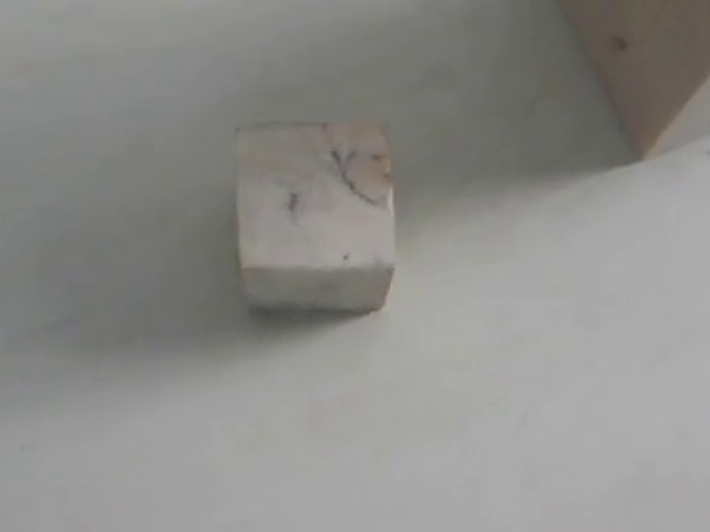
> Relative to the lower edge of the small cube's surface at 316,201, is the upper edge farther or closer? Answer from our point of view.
Farther.
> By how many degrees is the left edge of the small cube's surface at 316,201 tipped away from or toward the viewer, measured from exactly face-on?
1 degree toward.
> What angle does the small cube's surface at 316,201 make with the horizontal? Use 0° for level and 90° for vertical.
1 degree.
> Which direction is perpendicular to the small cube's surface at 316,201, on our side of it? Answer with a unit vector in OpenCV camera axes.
x=0.06, y=-0.32, z=-0.94
